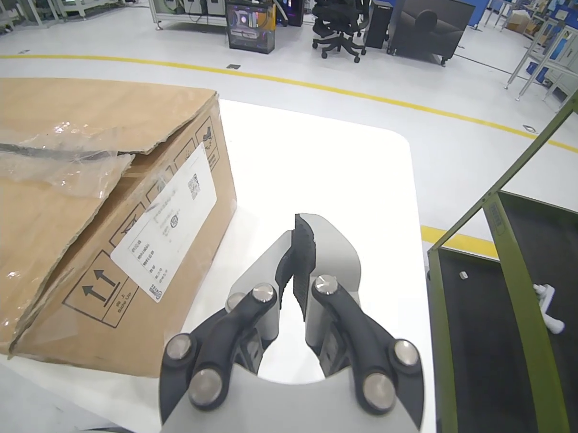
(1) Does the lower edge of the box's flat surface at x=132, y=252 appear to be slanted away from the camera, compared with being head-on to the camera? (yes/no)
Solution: yes
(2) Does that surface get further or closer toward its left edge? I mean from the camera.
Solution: closer
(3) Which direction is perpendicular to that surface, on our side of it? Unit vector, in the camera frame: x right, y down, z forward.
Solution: [0.98, 0.18, -0.13]
